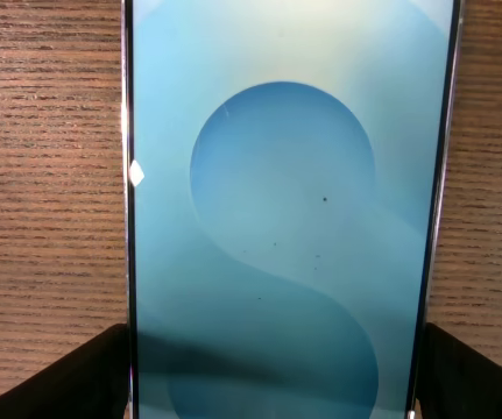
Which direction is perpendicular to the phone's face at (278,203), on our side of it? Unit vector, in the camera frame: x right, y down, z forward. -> [-0.07, 0.16, -0.99]
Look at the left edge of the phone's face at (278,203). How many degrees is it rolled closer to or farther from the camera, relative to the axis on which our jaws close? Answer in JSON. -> {"direction": "none", "degrees": 0}
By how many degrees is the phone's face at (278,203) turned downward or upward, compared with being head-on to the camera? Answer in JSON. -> {"direction": "down", "degrees": 8}
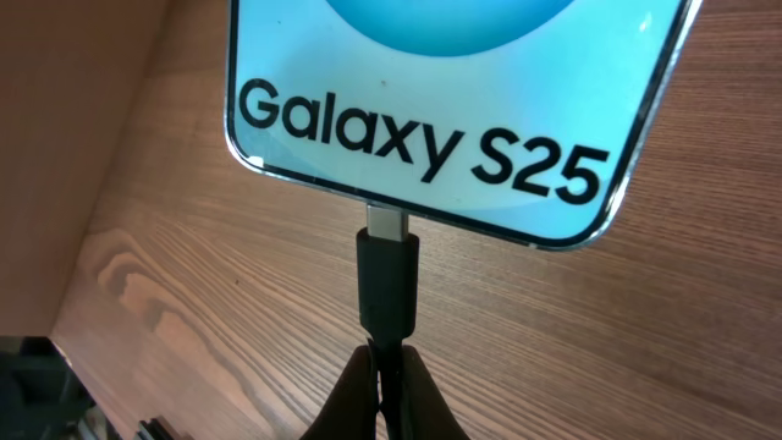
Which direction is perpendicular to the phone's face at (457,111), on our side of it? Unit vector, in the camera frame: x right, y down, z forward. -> [-0.27, 0.23, -0.93]
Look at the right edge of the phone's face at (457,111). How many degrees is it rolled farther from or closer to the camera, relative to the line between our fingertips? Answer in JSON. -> {"direction": "closer", "degrees": 16}
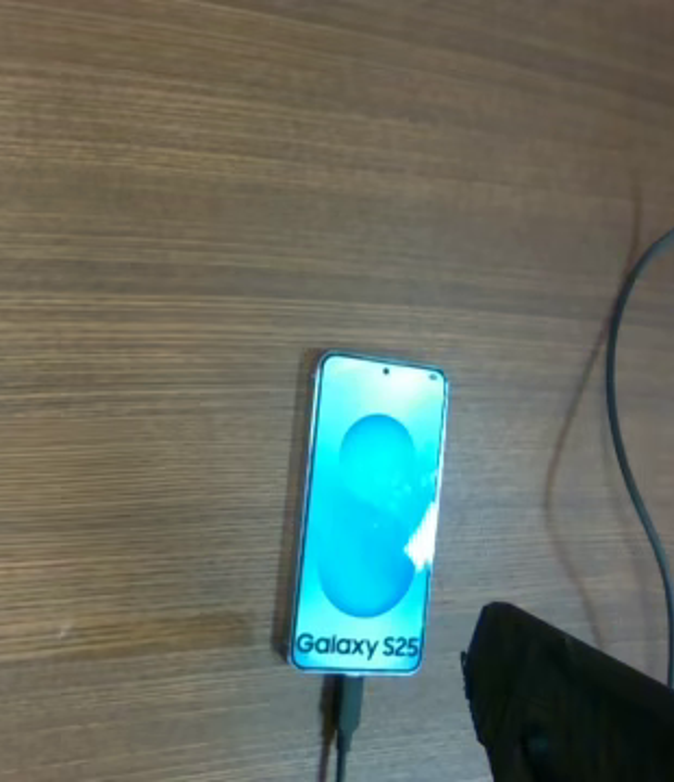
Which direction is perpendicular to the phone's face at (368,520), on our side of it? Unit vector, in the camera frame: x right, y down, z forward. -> [0.49, -0.04, -0.87]
